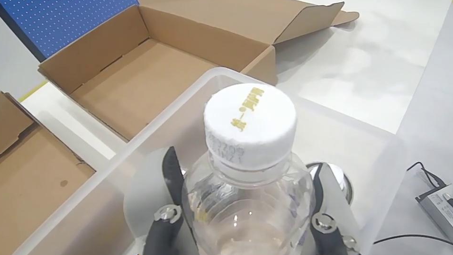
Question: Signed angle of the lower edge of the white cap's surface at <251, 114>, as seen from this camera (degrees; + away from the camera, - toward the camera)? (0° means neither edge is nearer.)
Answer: -45

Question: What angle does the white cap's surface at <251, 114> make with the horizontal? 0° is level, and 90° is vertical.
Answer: 6 deg

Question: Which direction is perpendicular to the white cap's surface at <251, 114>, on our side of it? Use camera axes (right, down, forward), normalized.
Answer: (-0.06, -0.66, -0.75)

